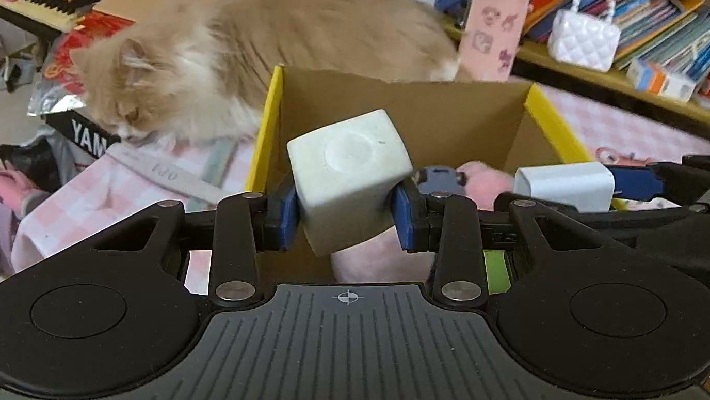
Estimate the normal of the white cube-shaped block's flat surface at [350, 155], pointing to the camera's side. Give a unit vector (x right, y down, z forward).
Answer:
[-0.05, -0.41, -0.91]
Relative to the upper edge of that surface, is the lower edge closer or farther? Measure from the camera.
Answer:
Closer.
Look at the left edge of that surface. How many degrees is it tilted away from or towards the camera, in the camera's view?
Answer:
4 degrees away.
